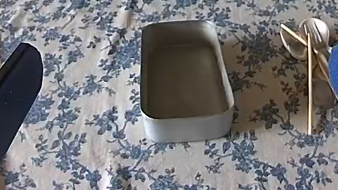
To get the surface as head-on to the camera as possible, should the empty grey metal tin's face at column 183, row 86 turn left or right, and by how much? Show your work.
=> Normal (right, down, forward): x=-0.05, y=-0.65, z=-0.75
Result: turn it right by 2°
